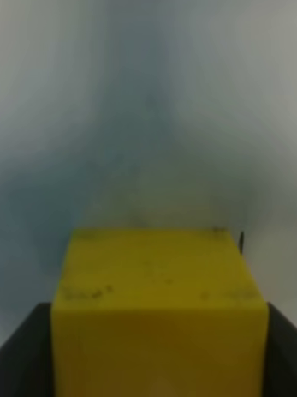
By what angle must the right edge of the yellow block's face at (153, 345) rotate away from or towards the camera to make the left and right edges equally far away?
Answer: turn it towards the camera by 6 degrees
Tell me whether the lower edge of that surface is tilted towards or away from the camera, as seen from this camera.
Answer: away
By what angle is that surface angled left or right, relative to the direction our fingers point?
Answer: right by 4 degrees
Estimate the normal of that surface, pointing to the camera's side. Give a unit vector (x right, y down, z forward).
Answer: x=0.09, y=0.24, z=-0.97
